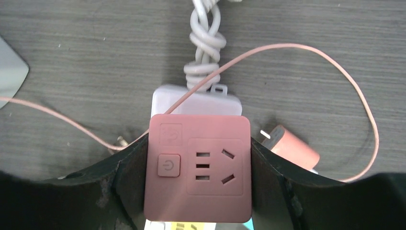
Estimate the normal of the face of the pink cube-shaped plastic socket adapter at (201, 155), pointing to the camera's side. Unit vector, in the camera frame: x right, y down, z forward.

x=-0.01, y=-0.25, z=-0.97

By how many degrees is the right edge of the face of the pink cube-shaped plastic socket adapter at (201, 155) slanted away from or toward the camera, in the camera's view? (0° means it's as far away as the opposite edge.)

Toward by 1 degree

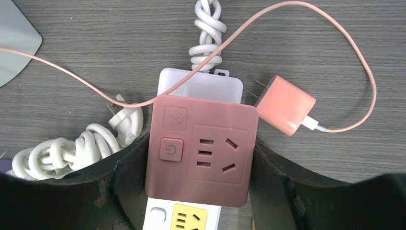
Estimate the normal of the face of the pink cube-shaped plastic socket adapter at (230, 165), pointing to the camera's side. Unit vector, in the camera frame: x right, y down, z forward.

x=0.00, y=0.07, z=-1.00

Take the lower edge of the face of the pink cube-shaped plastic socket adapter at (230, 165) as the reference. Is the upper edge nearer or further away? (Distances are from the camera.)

Nearer

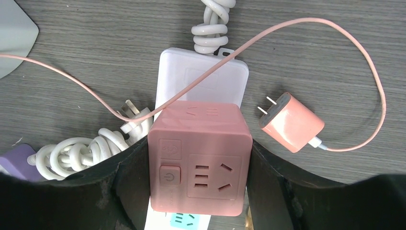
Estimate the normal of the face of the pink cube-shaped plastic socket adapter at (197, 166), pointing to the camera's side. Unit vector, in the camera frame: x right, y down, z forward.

x=-0.01, y=0.23, z=-0.97

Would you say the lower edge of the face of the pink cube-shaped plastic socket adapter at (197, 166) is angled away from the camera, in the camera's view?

Yes

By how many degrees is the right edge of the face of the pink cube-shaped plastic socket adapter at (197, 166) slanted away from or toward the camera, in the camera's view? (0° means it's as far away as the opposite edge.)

Toward by 2 degrees

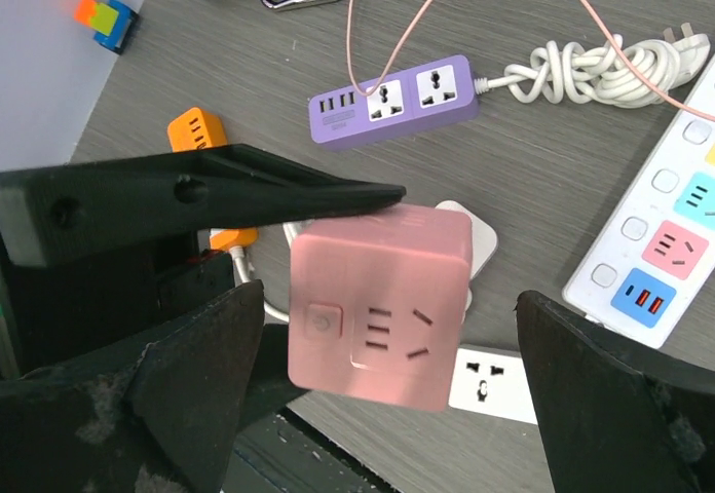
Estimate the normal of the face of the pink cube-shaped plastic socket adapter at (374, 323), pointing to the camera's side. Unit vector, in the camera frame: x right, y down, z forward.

x=-0.21, y=0.26, z=-0.94

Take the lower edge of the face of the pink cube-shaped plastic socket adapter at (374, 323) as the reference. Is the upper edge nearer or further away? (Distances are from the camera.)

Nearer

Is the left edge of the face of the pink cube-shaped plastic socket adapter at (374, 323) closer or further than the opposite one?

Further

